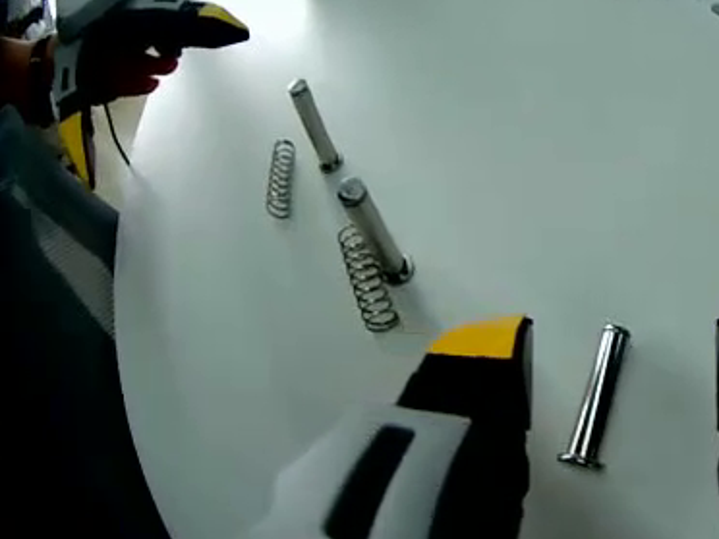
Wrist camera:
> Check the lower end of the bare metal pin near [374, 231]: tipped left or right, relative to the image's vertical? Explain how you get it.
Ends: lower [406, 281]; upper [345, 179]
Result: right
